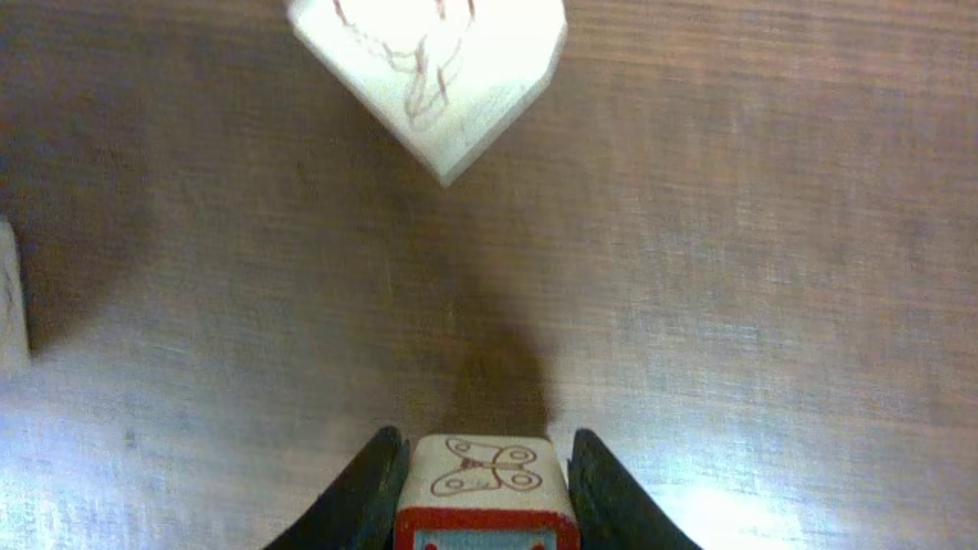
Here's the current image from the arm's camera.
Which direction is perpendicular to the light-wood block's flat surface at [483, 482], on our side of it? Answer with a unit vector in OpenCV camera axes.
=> x=0.04, y=-1.00, z=-0.07
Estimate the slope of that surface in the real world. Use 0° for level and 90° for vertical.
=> 89°.
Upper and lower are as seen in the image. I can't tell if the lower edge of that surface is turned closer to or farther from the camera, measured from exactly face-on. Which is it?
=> Closer.
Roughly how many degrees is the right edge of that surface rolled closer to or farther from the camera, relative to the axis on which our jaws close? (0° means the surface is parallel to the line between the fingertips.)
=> Farther by 2°.
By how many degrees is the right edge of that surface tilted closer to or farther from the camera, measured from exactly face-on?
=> Farther by 5°.
